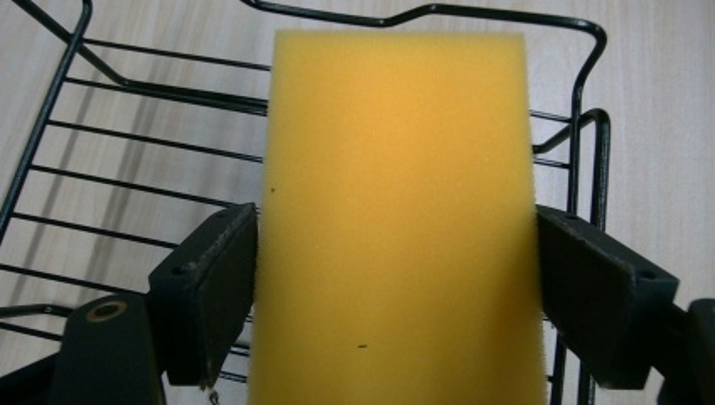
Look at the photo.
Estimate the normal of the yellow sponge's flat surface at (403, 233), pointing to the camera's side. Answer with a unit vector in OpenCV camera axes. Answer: (0.00, -0.17, -0.99)
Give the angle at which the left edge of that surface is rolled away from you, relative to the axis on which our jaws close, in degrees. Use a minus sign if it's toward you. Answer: 0
